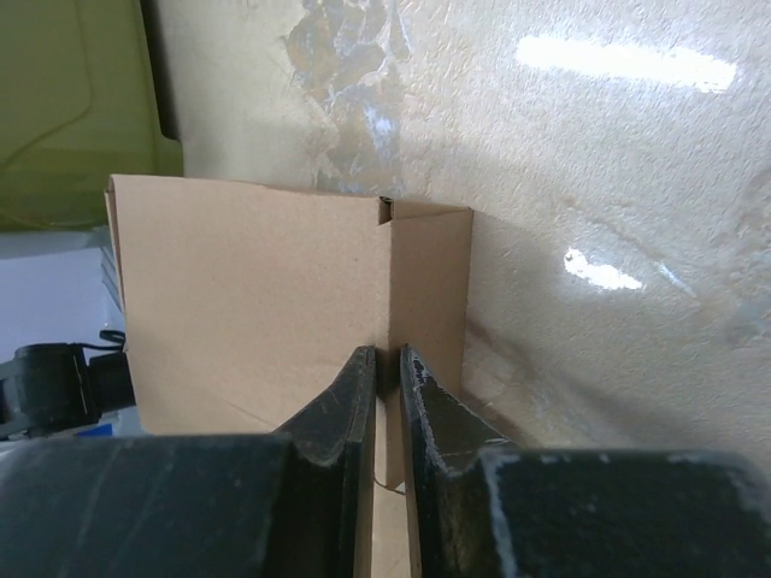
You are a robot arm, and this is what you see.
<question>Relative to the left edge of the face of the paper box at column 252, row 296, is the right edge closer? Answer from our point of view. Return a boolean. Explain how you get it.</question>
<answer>Normal (right, down, forward): x=-0.65, y=0.17, z=-0.74
Result: true</answer>
